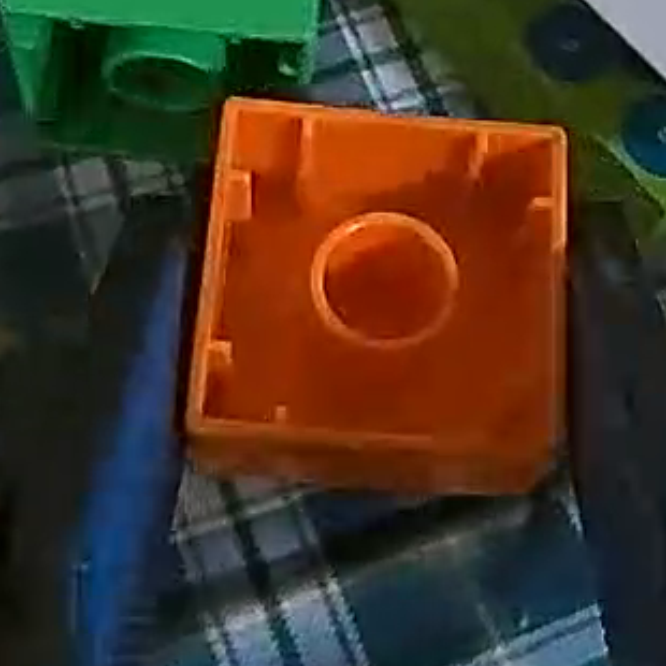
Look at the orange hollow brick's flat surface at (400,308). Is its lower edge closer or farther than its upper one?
Closer

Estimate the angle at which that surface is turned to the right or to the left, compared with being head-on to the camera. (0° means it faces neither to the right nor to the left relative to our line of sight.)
Right by 4°

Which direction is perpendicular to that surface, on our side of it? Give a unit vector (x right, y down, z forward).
(0.02, -0.21, -0.98)

